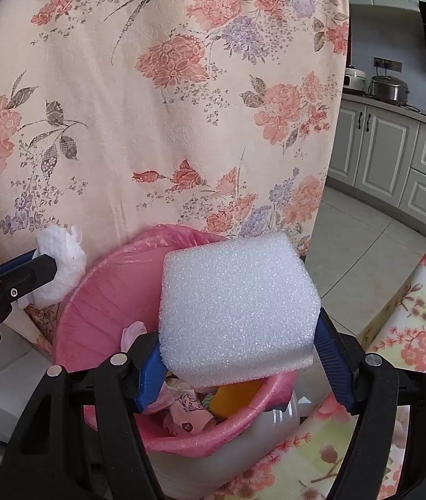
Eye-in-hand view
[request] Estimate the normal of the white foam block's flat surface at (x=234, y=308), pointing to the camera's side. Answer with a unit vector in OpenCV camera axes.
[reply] (-0.16, -0.64, -0.75)
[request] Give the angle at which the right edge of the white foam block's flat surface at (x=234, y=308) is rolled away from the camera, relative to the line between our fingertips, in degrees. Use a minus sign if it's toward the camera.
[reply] -3
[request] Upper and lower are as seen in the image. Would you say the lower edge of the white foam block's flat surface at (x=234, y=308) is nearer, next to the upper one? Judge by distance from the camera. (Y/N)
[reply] Y
